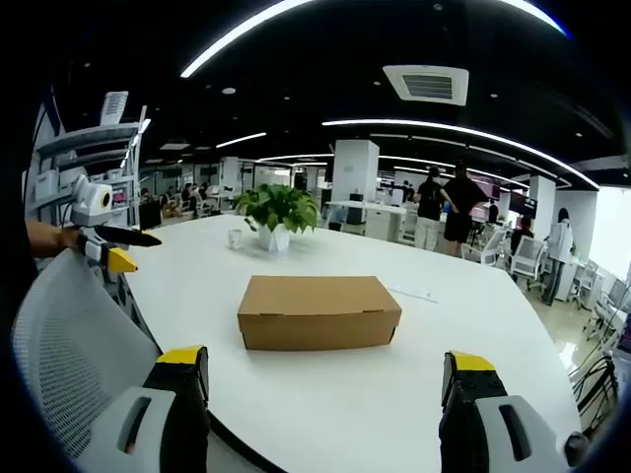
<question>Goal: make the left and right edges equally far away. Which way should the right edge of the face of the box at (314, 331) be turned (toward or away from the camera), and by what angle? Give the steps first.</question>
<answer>Normal (right, down, forward): (0.10, 0.26, -0.96)
Result: Turn it 7 degrees toward the camera.</answer>
